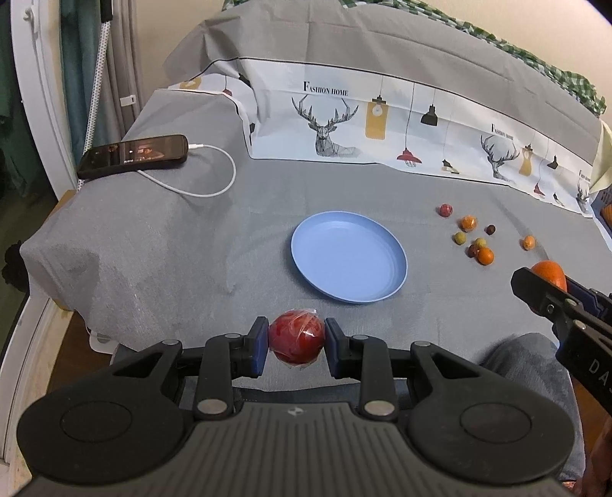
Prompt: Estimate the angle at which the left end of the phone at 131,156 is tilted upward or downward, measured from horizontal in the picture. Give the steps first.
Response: Ends: left 76,167; right 188,148
Result: 10 degrees down.

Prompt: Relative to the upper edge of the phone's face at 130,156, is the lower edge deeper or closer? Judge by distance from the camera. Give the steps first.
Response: Normal (right, down, forward): (0.22, -0.65, -0.73)
Result: Closer.

